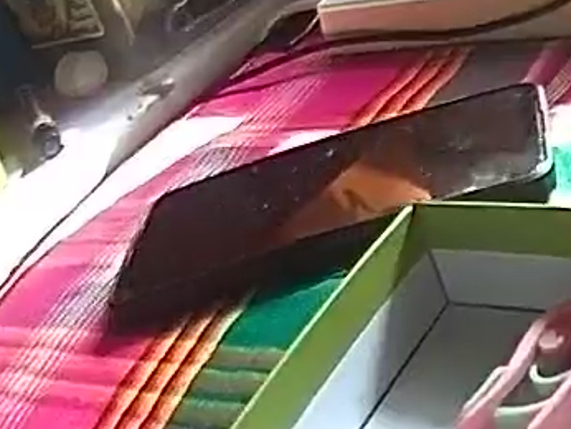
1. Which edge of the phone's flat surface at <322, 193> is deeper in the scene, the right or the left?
The left edge.
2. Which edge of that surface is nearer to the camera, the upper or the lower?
The lower edge.
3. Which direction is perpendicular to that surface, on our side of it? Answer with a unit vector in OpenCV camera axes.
x=-0.39, y=-0.81, z=-0.44
